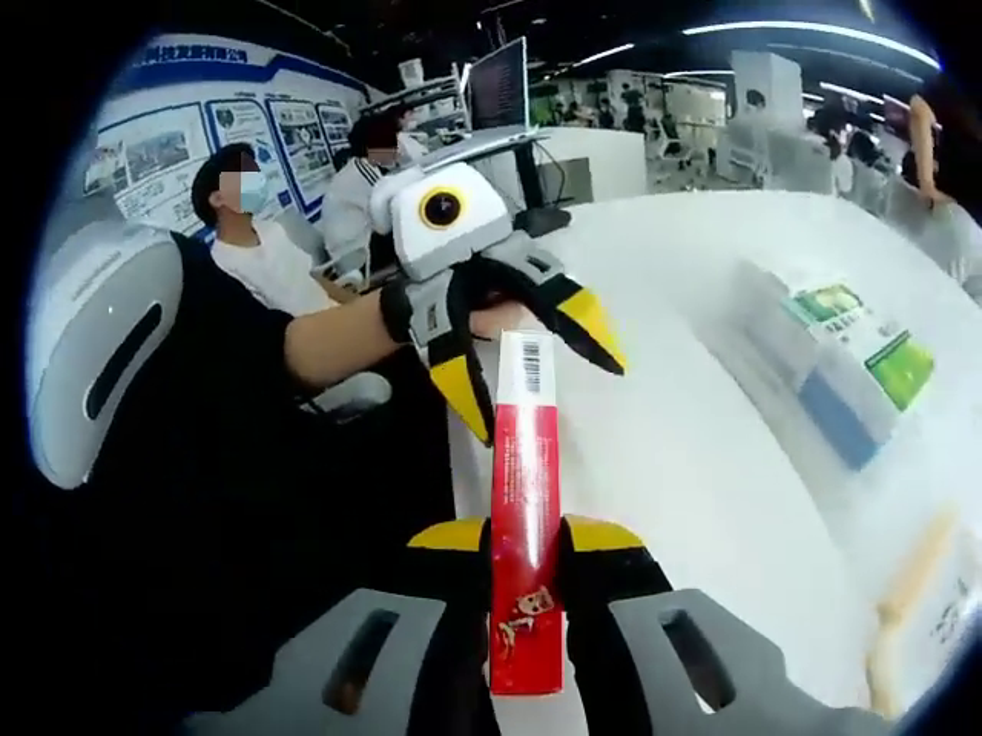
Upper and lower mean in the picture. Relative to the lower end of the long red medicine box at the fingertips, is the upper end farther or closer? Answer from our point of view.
Farther
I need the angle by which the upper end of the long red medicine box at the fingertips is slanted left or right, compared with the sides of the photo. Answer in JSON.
{"direction": "right", "degrees": 1}
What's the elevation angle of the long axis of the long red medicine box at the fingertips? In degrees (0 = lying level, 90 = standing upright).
6 degrees
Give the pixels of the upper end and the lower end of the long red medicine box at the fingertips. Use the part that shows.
column 528, row 332 and column 524, row 695
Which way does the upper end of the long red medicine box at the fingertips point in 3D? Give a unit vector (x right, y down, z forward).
x=0.08, y=-0.79, z=0.61
